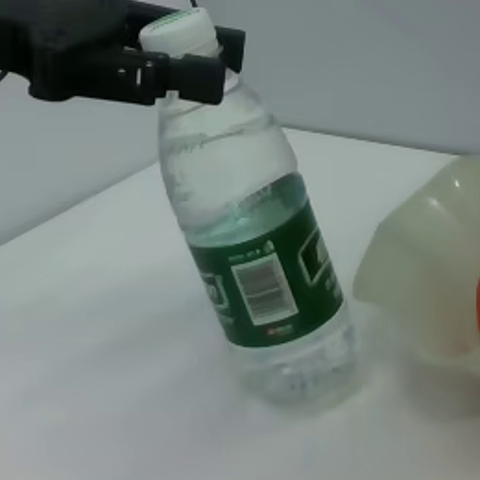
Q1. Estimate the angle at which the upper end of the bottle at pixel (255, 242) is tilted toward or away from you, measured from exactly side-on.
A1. Toward me by 15 degrees

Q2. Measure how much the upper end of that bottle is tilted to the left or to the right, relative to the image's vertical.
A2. To the left by 21 degrees

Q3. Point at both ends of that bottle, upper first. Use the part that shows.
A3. (195, 83) and (316, 406)

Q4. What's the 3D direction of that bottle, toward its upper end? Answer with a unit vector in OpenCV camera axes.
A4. [-0.34, -0.91, -0.25]

